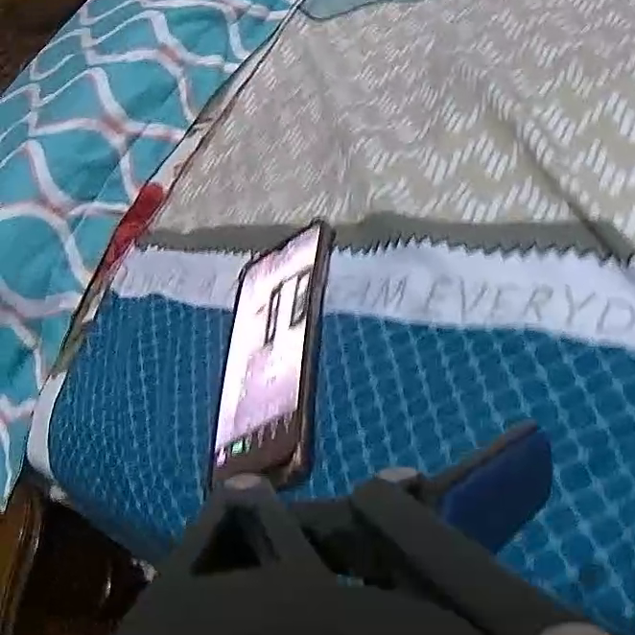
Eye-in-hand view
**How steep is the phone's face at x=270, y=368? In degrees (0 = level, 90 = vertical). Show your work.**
Normal (right, down, forward): [-0.67, -0.54, -0.52]
Up: [-0.60, -0.55, -0.58]
Result: 6 degrees

